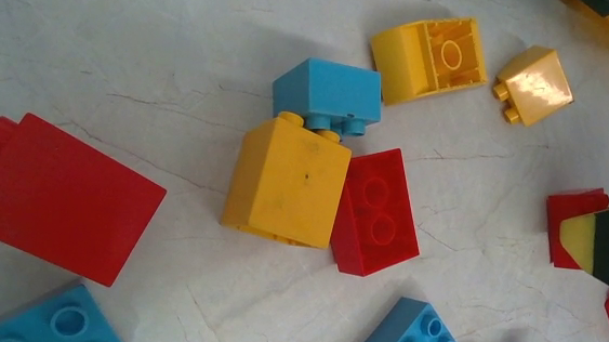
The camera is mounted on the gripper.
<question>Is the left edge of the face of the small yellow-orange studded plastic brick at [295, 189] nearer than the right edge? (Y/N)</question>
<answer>Y</answer>
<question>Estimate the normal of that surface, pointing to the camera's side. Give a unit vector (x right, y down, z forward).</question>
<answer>[0.45, -0.10, -0.89]</answer>
